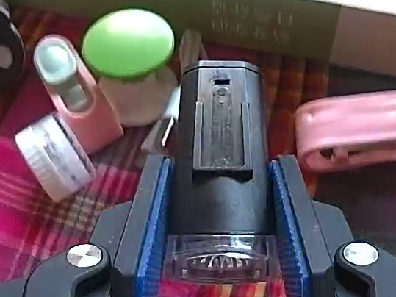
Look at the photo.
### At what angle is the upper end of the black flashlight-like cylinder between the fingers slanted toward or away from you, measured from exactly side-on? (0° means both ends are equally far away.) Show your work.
Ends: upper (x=219, y=60); lower (x=224, y=282)
Axis, lower to upper (right, down, forward): (0.01, -0.85, 0.52)
Result: Away from me by 30°.

